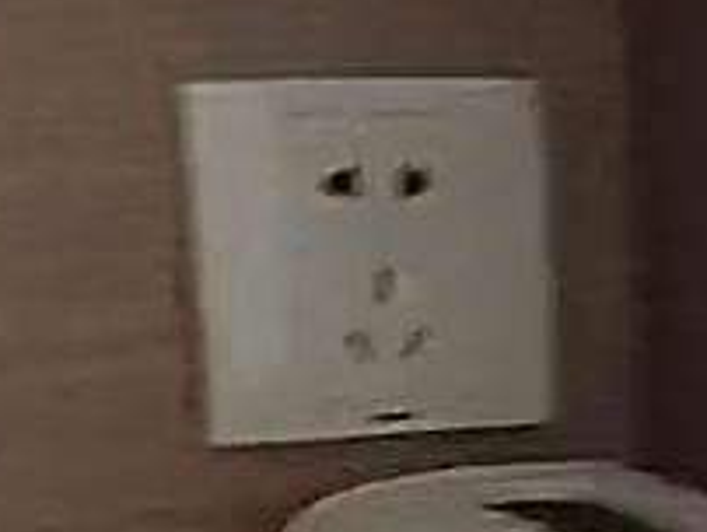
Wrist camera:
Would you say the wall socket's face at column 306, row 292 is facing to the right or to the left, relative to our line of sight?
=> Right.
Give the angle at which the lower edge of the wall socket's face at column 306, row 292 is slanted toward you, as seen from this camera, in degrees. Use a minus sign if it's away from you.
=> -4
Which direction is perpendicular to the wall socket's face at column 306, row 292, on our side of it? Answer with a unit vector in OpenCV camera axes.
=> (0.43, 0.05, -0.90)
